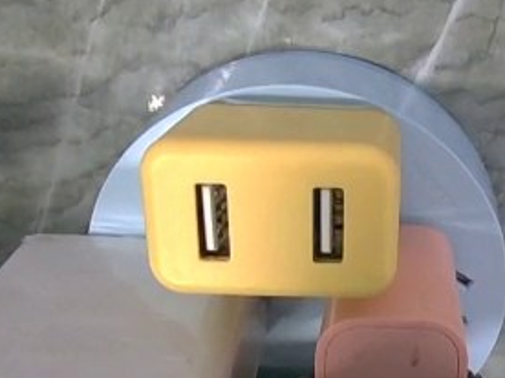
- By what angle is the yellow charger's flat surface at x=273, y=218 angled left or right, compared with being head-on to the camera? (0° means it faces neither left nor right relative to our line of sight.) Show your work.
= Normal (right, down, forward): [-0.17, 0.28, -0.95]
Result: Left by 9 deg
